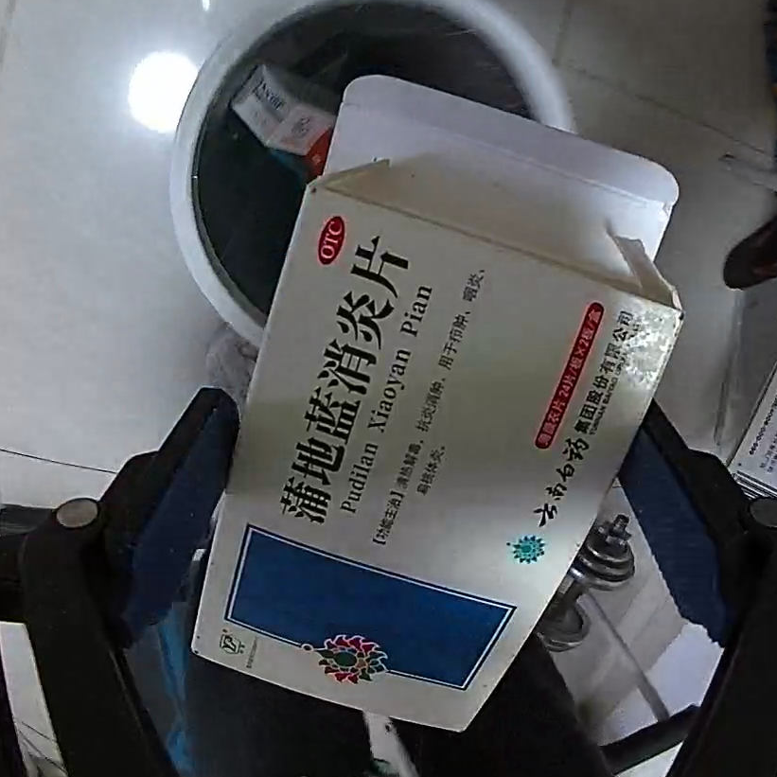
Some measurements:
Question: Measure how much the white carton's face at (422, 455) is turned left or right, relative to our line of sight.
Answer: Left by 3°

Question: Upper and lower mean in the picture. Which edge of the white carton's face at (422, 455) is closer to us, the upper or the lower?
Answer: Upper

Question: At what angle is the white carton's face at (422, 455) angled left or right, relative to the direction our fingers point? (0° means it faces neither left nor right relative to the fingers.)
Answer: Left by 4°

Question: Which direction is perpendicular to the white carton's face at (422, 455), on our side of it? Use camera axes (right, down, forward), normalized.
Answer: (-0.10, 0.32, -0.94)

